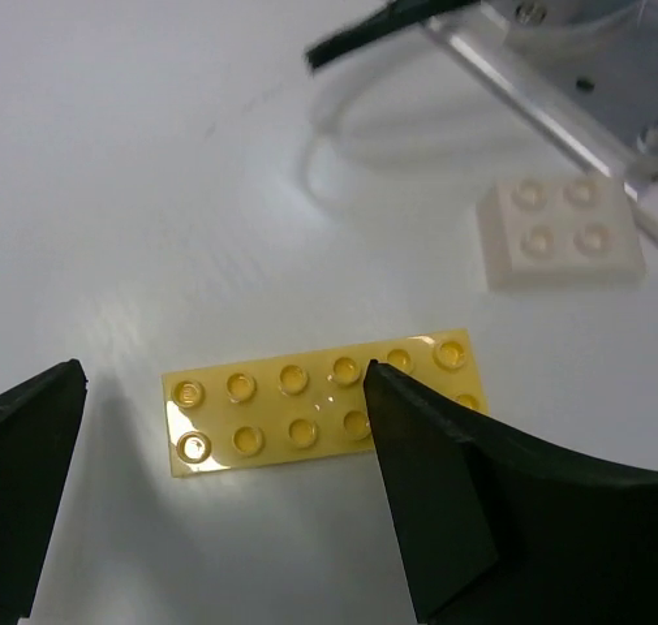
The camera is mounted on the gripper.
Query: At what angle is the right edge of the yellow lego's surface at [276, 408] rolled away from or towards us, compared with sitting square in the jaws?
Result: 4° towards.
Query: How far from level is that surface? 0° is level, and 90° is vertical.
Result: 2°.
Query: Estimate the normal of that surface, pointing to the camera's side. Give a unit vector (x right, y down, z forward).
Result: [0.09, -0.26, -0.96]
